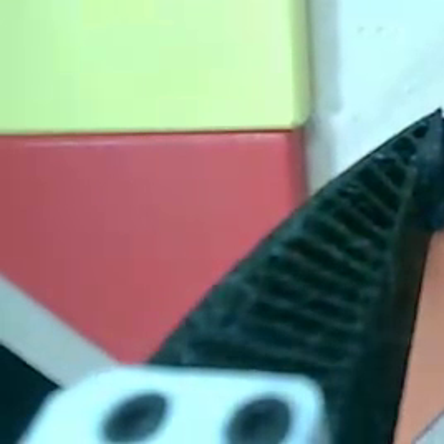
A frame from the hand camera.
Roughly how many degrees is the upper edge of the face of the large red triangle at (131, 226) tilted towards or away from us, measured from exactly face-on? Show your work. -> Normal (right, down, forward): x=-0.29, y=0.43, z=-0.86
Result: towards by 27°
